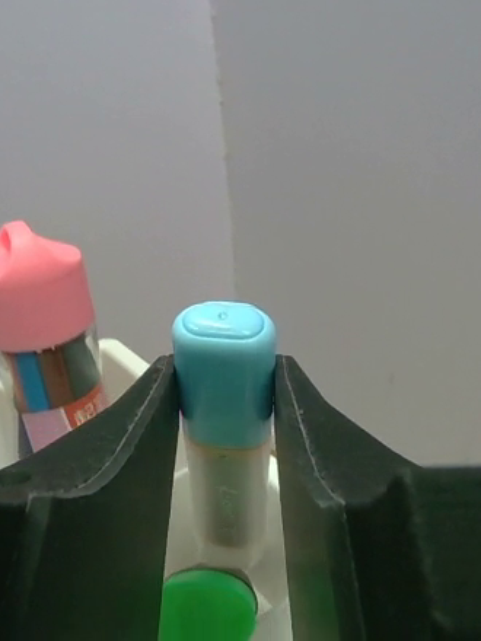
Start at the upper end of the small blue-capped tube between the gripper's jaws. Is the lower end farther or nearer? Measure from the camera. farther
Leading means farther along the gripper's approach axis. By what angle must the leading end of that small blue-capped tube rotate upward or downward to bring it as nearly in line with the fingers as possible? turn it down by 71 degrees
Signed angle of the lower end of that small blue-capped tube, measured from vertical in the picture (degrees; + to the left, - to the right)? -2
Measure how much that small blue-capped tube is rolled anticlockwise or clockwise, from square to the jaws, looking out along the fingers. 0 degrees
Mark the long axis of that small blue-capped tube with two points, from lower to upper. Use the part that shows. <232, 569> and <221, 301>
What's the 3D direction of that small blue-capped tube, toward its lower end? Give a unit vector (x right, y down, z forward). x=0.02, y=0.84, z=0.55
